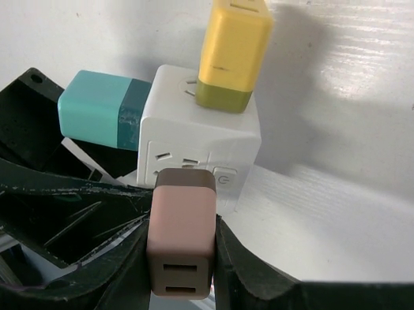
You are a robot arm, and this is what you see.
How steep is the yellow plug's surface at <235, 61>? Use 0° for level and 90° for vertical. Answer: 36°
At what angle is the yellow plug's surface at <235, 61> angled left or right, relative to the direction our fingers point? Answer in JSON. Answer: {"direction": "left", "degrees": 5}
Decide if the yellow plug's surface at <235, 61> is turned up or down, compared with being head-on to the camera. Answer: Down
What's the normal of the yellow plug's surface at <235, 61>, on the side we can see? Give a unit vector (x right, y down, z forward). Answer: x=-0.07, y=0.51, z=-0.86
